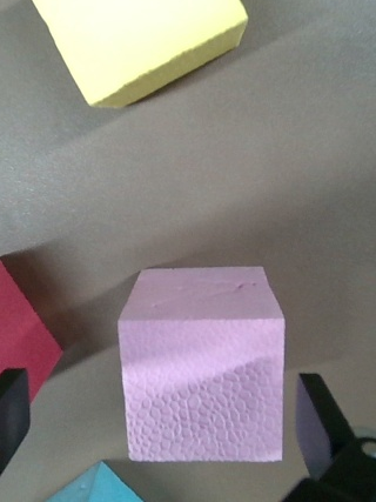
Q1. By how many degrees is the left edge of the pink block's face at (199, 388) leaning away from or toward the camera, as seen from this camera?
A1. Away from the camera by 2°

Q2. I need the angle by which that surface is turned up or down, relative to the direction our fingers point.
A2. Down by 7°

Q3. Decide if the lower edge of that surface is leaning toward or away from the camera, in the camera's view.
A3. Away from the camera

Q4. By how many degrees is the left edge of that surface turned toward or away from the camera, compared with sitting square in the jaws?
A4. Away from the camera by 3°

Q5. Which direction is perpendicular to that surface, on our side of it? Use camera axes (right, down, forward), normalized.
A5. (-0.05, 0.26, -0.96)

